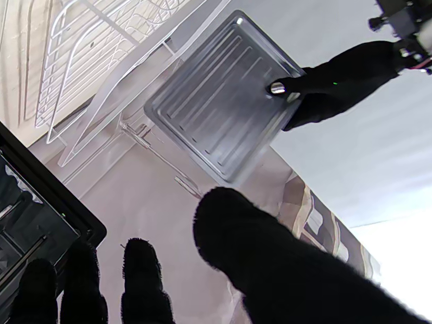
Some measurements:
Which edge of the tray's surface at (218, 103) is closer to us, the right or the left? left
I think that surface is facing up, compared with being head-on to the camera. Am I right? yes
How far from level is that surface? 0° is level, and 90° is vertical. 90°
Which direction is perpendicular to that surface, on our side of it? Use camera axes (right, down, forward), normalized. x=0.50, y=-0.21, z=-0.84
